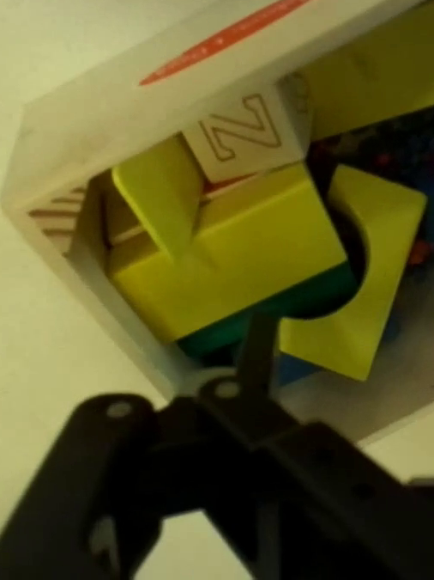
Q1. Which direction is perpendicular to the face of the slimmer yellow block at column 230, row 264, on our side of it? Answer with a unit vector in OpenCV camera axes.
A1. x=0.14, y=0.56, z=-0.82

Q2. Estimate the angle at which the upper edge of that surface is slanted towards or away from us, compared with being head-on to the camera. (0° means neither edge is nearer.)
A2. Towards by 32 degrees.

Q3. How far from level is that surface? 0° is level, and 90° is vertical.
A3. 1 degree.

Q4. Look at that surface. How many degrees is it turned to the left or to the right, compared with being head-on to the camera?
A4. Right by 10 degrees.

